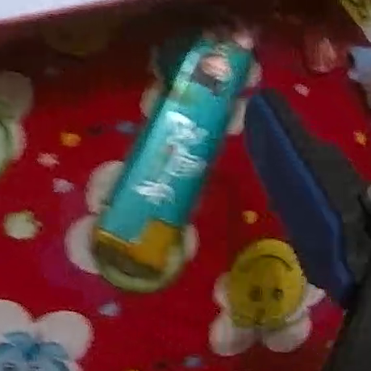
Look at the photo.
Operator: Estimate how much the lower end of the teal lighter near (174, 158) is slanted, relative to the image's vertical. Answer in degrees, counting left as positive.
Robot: 24
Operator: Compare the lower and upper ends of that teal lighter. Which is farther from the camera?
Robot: Upper.
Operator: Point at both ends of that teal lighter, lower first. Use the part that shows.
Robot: (114, 283) and (226, 29)
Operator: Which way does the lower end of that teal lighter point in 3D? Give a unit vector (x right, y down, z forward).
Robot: [-0.37, 0.91, -0.17]
